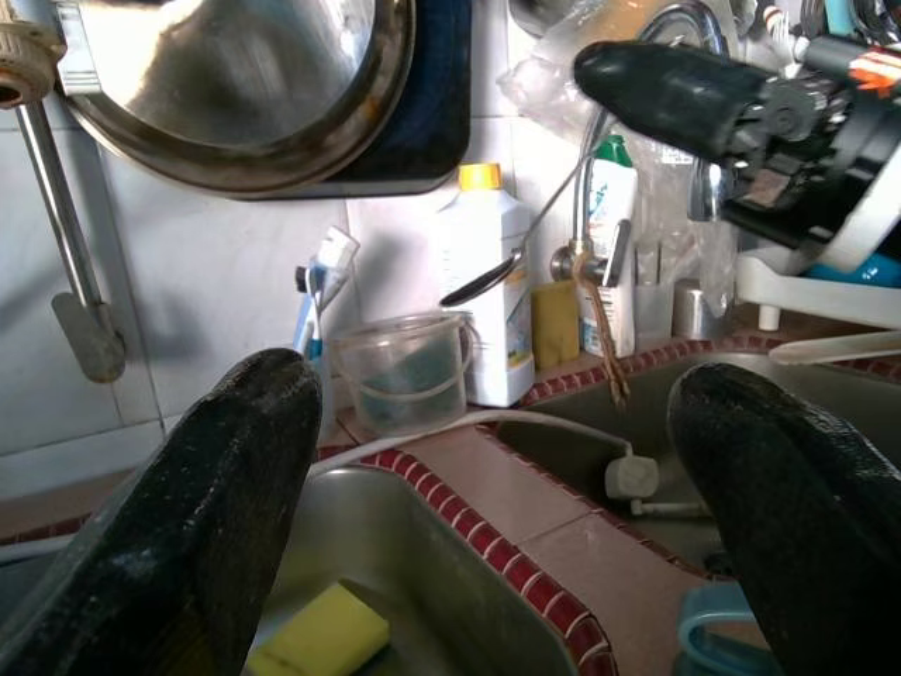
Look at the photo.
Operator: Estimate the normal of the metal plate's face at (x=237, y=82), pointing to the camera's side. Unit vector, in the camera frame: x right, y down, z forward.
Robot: [0.26, 0.31, -0.91]
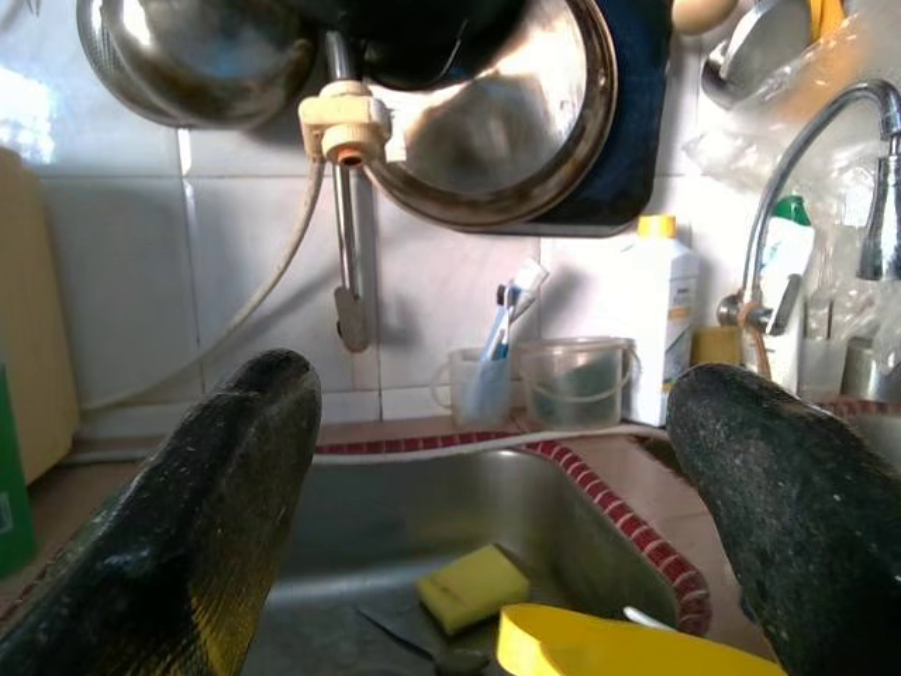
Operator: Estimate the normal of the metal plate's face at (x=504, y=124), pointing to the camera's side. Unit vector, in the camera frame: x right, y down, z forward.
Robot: [-0.07, 0.24, -0.97]
